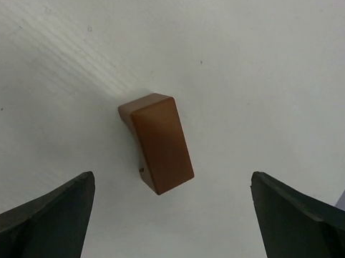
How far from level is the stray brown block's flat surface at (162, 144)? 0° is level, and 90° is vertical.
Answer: 0°
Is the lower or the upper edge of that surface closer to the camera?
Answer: upper
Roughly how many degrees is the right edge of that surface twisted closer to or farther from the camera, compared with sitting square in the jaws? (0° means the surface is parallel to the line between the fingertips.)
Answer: farther by 26°
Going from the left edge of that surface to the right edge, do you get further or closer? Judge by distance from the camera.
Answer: further
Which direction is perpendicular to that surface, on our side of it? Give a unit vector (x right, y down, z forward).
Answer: x=0.42, y=0.19, z=-0.89
